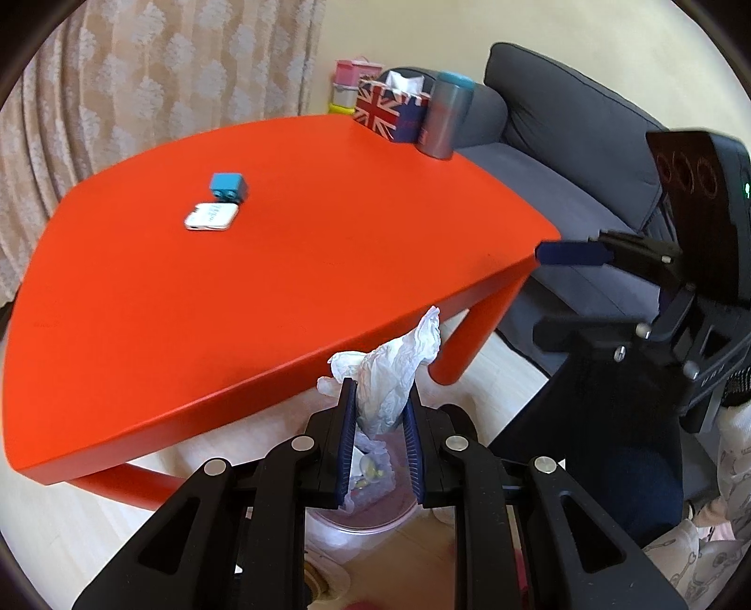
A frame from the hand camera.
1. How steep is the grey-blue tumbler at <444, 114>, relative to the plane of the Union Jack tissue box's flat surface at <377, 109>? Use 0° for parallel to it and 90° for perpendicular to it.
2°
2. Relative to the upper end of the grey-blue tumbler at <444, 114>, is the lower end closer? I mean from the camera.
no
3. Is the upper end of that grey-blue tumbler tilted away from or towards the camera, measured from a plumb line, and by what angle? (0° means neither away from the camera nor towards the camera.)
away by 1°
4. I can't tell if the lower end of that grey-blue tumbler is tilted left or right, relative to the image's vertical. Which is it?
left
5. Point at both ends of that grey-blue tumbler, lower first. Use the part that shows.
<430, 155> and <458, 73>
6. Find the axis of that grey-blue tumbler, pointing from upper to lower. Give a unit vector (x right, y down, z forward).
(-0.20, 0.63, 0.75)
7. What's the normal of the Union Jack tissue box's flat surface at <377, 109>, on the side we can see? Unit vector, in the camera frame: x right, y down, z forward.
(-0.85, 0.30, -0.43)
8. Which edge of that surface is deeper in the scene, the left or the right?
left
